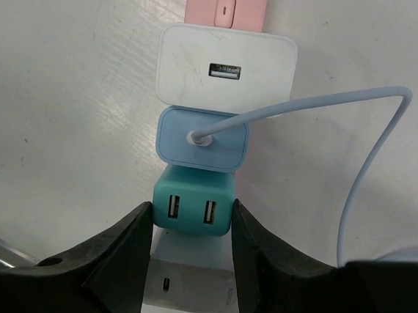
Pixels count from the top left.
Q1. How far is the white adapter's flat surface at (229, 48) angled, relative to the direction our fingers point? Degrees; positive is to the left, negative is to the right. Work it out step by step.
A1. Normal (right, down, forward): x=-0.04, y=0.19, z=-0.98
Fingers: x=-0.01, y=-0.73, z=0.69
Result: 4

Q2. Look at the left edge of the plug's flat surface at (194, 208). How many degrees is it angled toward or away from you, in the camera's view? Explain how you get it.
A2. Normal (right, down, forward): x=-0.08, y=0.22, z=-0.97
Result: away from me by 8 deg

